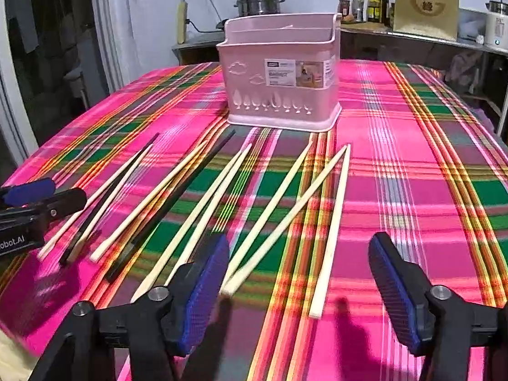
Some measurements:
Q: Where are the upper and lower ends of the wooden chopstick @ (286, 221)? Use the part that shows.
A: (347, 144) and (224, 295)
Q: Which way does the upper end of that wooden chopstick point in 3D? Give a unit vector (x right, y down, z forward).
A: (0.59, -0.58, 0.56)
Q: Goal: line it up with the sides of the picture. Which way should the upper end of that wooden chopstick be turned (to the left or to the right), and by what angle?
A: turn it 39 degrees to the left
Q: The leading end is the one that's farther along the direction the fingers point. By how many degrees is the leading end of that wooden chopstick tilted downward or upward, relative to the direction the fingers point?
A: 22 degrees upward
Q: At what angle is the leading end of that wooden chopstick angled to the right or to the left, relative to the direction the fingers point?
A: 32 degrees to the right
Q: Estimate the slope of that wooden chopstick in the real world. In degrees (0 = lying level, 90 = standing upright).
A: 1 degree
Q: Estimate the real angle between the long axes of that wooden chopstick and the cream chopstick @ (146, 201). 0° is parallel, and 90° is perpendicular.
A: 13 degrees
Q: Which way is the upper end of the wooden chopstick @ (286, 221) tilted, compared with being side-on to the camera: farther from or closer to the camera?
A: farther from the camera
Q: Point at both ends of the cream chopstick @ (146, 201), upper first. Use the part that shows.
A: (205, 142) and (92, 262)
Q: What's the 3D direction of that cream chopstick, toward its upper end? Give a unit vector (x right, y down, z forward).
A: (0.41, -0.62, 0.67)
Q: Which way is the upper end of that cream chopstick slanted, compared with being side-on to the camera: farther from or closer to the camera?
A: farther from the camera
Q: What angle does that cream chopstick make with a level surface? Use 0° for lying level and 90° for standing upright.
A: 0 degrees
